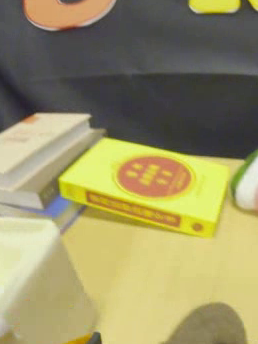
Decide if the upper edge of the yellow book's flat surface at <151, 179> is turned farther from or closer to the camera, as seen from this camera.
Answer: farther from the camera
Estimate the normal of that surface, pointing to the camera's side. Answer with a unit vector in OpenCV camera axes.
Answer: x=0.03, y=-0.81, z=-0.59
